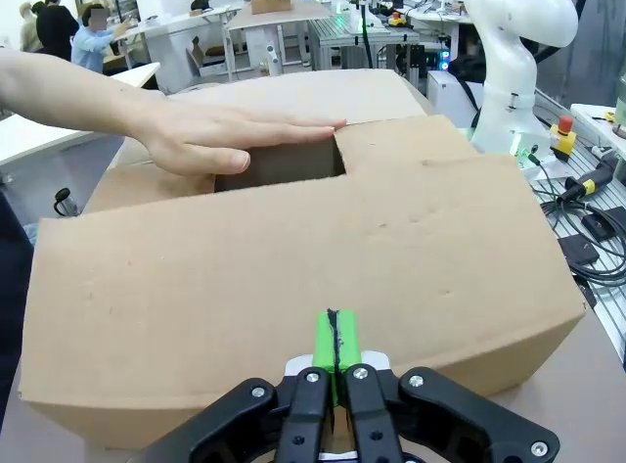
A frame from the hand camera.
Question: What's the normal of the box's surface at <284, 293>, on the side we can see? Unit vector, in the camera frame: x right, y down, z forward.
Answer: x=-0.05, y=-0.59, z=-0.81

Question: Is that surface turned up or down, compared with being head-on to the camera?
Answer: Up.

